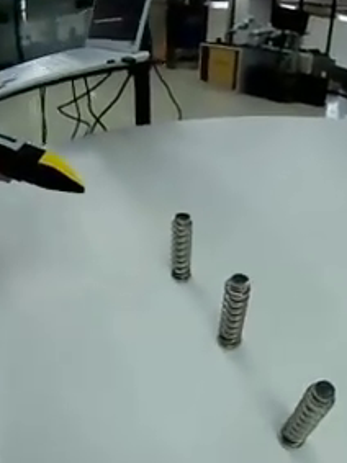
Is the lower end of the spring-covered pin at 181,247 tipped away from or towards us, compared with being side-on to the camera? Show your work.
Ends: lower 180,280; upper 182,213
Axis, upper to lower (right, down, forward): (0.00, 0.82, 0.58)
Result: Away from us.
